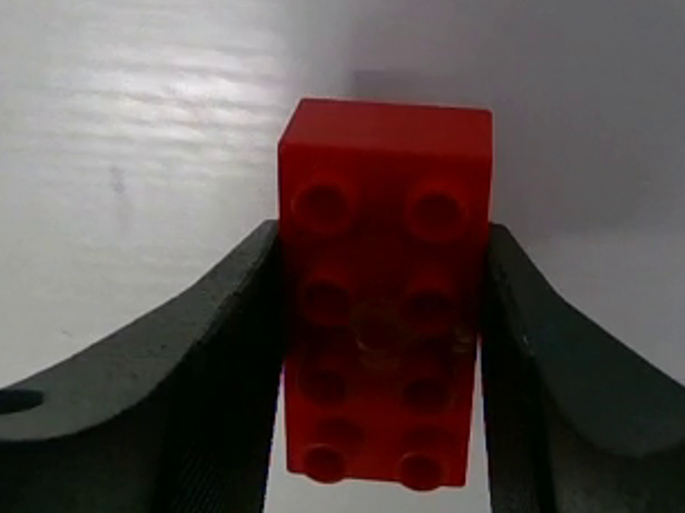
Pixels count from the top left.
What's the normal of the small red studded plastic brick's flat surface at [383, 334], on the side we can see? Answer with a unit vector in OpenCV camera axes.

(-0.14, 0.48, -0.86)

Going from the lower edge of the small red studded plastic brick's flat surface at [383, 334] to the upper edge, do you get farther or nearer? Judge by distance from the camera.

nearer

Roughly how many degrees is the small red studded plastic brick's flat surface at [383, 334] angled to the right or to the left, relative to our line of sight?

7° left

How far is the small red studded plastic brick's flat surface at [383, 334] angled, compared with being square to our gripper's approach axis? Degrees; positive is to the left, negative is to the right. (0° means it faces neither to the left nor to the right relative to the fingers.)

4

